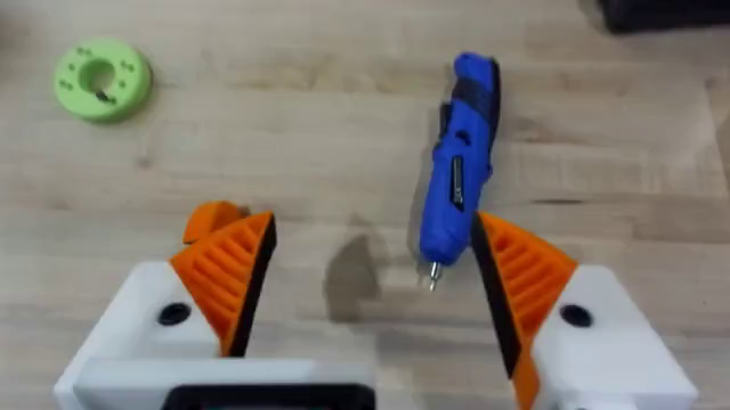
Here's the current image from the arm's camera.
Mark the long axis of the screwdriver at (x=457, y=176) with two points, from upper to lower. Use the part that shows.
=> (x=488, y=55) and (x=427, y=289)
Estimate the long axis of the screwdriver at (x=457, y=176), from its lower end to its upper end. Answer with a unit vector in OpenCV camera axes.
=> (0.28, -0.94, 0.20)
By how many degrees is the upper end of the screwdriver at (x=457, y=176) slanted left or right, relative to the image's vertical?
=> 14° right
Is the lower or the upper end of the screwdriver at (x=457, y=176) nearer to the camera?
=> lower
